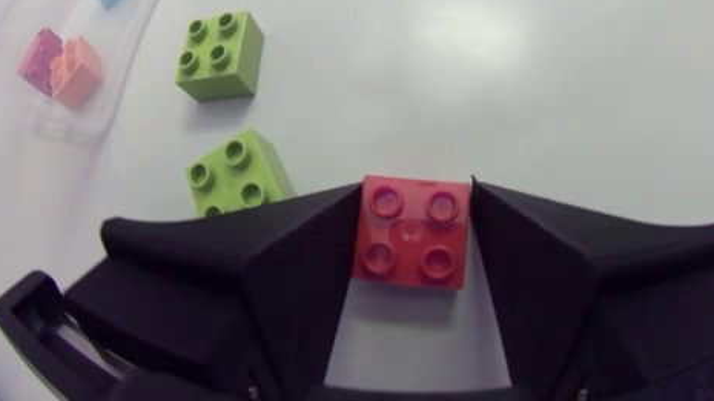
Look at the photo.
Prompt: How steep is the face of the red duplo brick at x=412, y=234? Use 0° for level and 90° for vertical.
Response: 6°

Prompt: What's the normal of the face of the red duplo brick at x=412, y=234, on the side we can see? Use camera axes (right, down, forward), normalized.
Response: x=-0.20, y=-0.05, z=-0.98

